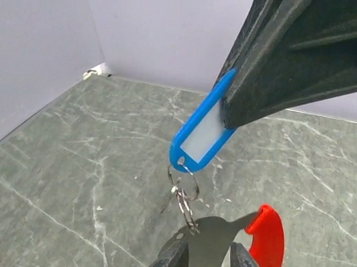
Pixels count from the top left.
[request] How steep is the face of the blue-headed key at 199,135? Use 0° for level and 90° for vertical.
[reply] 77°.
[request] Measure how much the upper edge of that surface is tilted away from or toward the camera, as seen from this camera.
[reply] Toward by 18°.
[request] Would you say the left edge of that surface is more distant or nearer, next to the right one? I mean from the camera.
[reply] Nearer.
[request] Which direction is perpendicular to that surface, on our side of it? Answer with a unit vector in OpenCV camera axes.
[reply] (0.48, 0.26, -0.84)
